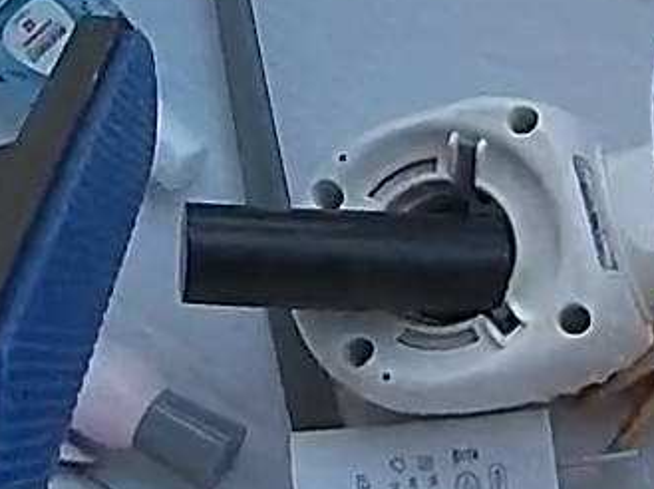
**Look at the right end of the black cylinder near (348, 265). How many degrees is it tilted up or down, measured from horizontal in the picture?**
Down by 2°.

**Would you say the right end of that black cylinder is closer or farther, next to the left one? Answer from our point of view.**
Farther.

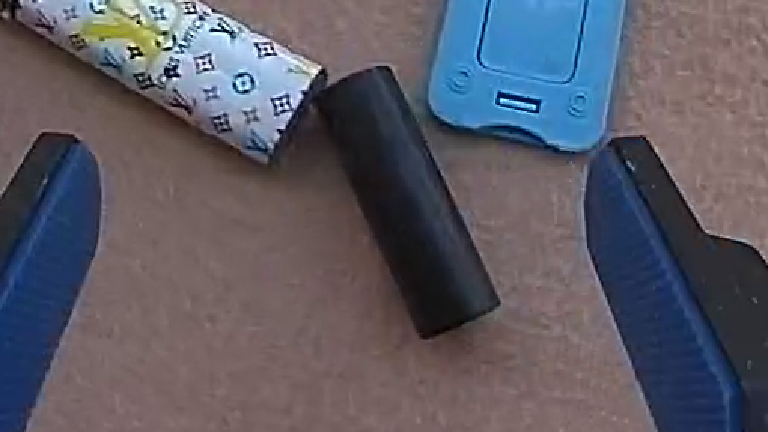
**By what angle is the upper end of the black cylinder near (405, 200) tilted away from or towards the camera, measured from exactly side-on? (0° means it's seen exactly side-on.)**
Away by 7°.

